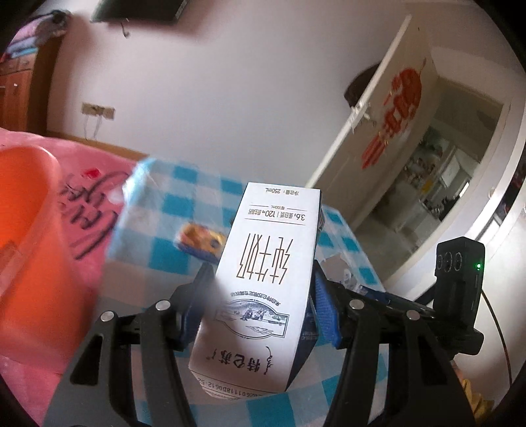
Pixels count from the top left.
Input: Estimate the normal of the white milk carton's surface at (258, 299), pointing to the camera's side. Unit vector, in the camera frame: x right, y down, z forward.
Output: [-0.11, -0.56, -0.82]
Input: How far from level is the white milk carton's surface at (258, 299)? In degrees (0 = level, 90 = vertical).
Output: 38°
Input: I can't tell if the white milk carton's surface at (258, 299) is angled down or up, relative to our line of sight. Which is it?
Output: up
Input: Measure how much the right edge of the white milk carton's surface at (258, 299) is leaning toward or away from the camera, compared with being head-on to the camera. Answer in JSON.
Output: {"direction": "toward", "degrees": 7}
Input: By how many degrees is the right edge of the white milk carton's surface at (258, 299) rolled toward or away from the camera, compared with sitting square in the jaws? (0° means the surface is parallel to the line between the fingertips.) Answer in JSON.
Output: {"direction": "toward", "degrees": 8}
